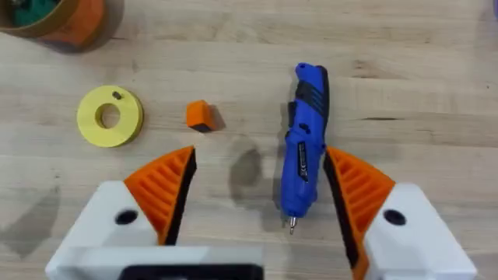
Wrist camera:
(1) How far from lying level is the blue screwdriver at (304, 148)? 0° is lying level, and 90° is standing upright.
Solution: 1°.
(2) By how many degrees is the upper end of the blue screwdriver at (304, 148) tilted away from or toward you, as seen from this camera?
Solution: 5° away.
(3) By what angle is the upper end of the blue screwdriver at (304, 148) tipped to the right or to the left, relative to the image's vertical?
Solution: 9° right.
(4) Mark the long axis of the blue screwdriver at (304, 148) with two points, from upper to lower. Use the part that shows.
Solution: (317, 64) and (291, 233)
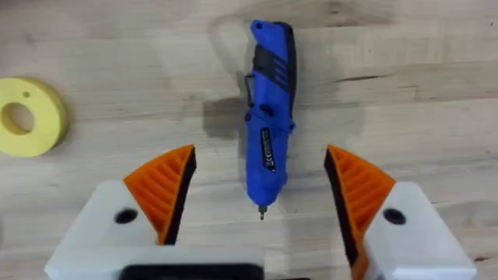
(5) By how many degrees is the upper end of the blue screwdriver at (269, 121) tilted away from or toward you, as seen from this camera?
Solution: 12° toward.
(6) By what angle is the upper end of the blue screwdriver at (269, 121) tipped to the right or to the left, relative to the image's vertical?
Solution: 3° right.
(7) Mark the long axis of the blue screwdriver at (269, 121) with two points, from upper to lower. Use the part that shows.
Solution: (274, 20) and (263, 219)
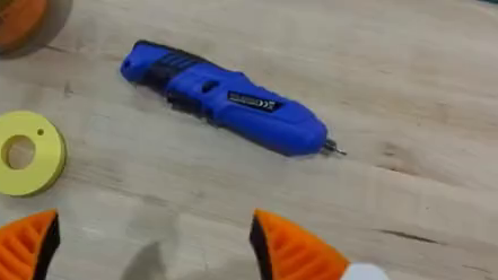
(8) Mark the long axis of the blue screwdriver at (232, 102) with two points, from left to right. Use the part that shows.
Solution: (126, 53) and (344, 154)
